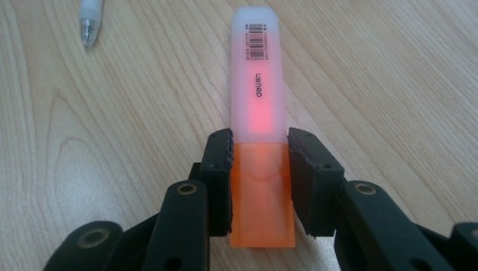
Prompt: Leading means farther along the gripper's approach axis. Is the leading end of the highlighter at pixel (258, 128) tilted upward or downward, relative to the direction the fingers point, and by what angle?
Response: Upward by 49°.

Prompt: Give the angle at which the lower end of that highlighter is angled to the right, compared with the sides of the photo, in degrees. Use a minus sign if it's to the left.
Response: 1

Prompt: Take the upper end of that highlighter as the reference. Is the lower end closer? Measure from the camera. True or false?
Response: True.

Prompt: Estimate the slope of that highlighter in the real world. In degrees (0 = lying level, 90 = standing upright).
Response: 2°.

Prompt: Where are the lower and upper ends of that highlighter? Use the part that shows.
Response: (259, 247) and (257, 6)

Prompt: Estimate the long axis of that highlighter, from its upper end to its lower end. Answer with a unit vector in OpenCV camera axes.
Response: (-0.02, 0.92, -0.39)

